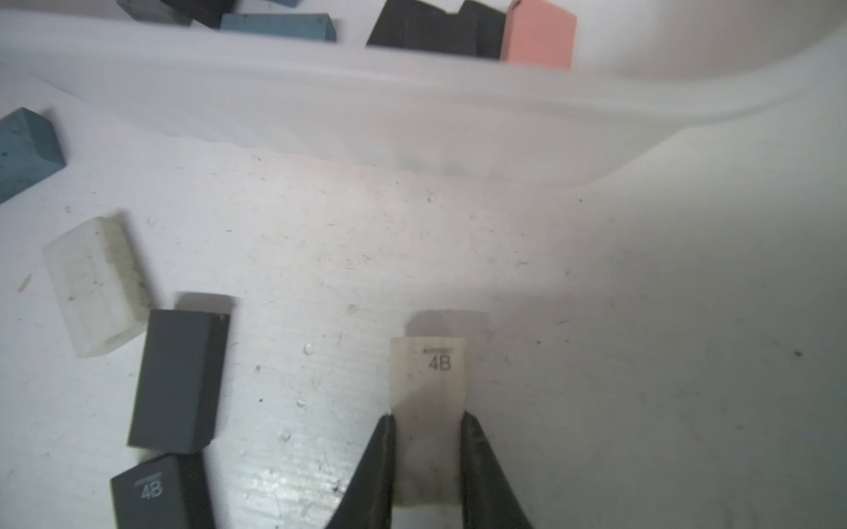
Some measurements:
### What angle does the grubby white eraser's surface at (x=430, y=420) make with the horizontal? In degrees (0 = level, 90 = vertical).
6°

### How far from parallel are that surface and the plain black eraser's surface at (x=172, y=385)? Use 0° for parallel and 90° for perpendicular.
6°

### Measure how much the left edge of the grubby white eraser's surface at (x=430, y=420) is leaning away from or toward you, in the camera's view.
2° away from me

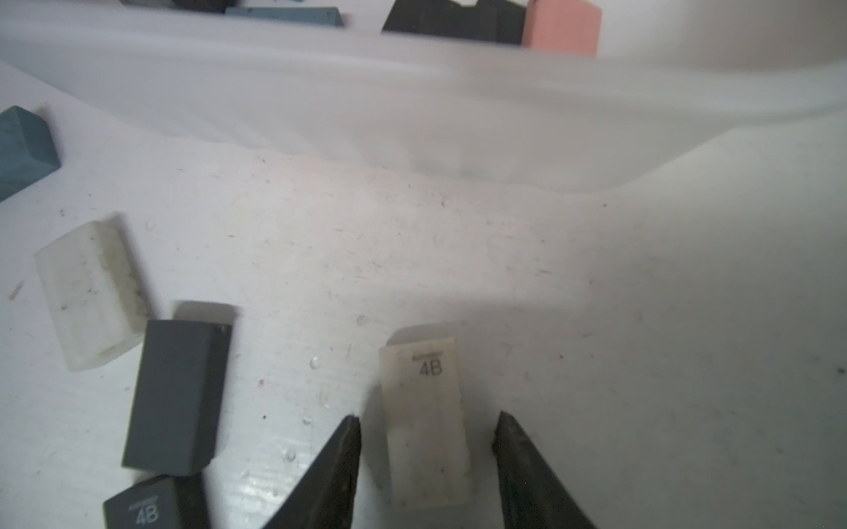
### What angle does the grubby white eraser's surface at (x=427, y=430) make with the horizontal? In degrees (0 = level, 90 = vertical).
0°

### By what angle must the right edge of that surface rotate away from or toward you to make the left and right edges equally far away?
turn it 3° away from me

